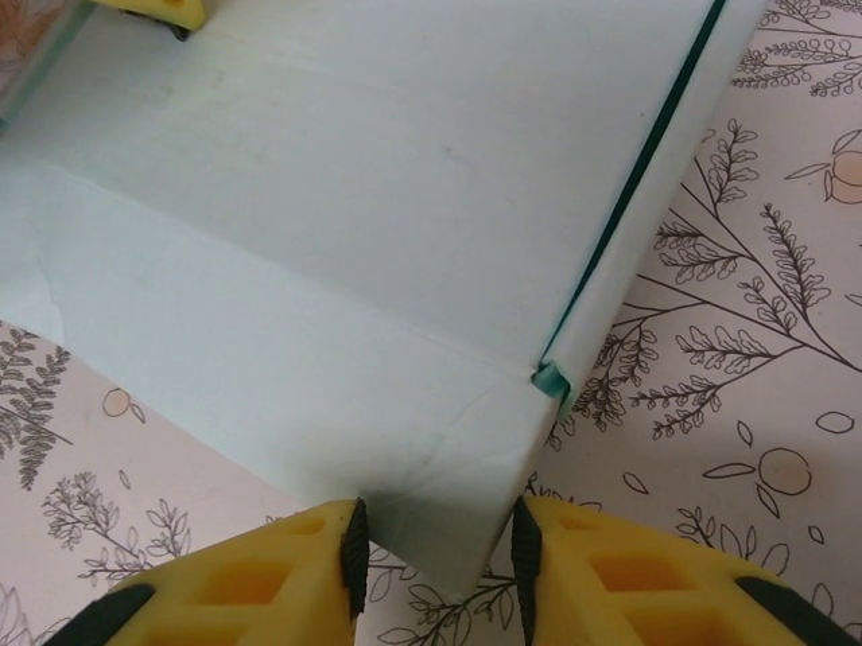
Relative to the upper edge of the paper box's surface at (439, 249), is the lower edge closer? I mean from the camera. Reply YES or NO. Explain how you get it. Normal (right, down, forward): [-0.34, -0.25, -0.91]
Result: YES
